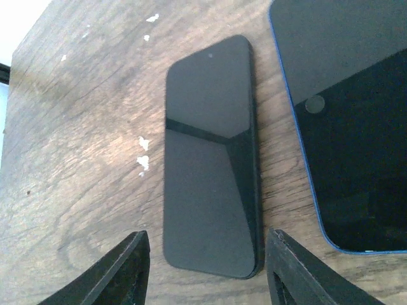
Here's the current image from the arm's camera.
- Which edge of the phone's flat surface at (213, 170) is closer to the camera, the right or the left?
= The right edge.
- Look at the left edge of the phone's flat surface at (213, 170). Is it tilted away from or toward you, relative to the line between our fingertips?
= Away from me.
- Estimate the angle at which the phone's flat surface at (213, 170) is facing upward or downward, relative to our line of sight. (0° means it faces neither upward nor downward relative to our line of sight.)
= Upward by 8°.
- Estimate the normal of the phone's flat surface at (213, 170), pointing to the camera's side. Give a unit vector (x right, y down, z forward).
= (-0.58, -0.17, -0.79)
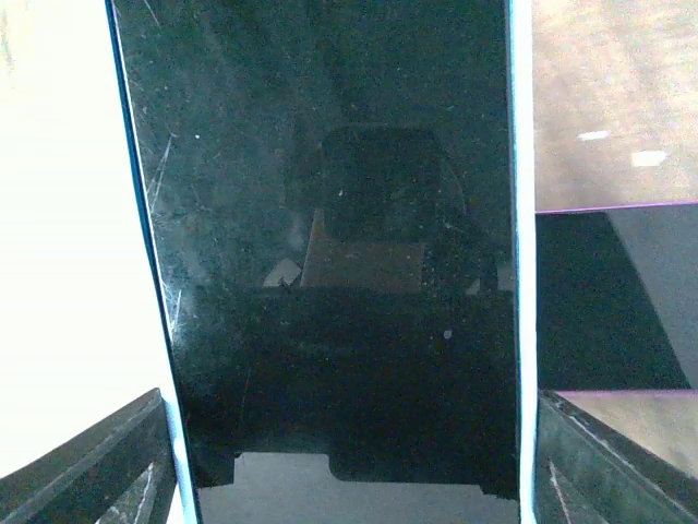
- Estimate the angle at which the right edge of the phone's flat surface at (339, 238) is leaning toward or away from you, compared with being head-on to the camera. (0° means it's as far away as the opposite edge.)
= Toward me by 2°.
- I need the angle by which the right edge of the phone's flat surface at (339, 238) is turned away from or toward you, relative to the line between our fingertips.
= 0°.
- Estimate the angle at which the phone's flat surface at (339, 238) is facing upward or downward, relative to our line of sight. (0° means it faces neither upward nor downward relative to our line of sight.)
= Downward by 6°.
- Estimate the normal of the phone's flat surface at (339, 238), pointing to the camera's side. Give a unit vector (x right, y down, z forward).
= (-0.01, 0.15, -0.99)
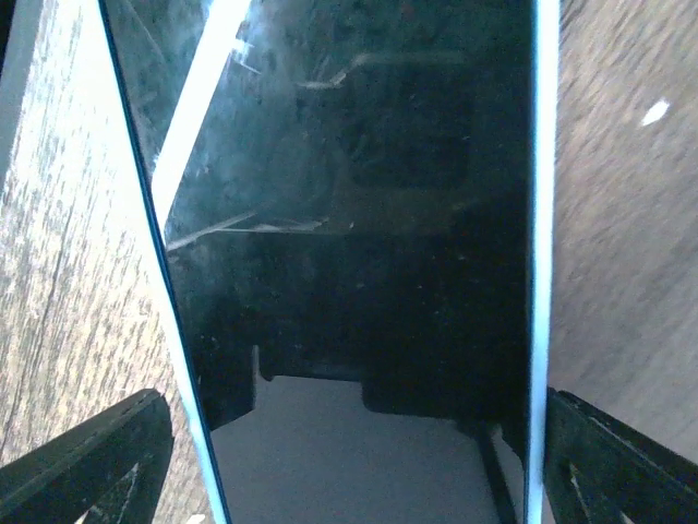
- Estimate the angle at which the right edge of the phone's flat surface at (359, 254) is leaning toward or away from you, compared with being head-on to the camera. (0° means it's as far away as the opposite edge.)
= Toward me by 4°.
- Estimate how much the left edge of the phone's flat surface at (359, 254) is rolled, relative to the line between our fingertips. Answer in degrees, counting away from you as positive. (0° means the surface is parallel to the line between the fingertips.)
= 5
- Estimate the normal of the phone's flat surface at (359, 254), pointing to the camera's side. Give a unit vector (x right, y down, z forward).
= (-0.10, 0.27, -0.96)
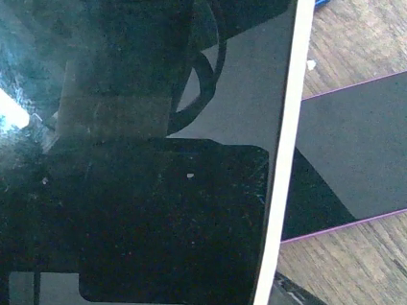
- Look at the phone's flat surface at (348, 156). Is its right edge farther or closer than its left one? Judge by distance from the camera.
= Farther.
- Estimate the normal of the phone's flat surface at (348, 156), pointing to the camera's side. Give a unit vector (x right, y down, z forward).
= (0.16, -0.24, -0.96)
